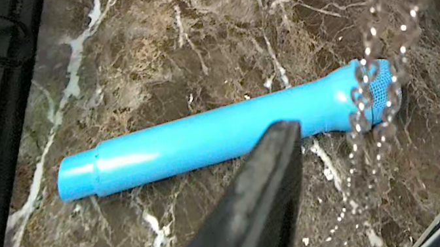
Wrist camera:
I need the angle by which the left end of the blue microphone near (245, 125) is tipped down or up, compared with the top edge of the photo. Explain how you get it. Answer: Ends: left (57, 186); right (391, 78)
Result: 18° down.
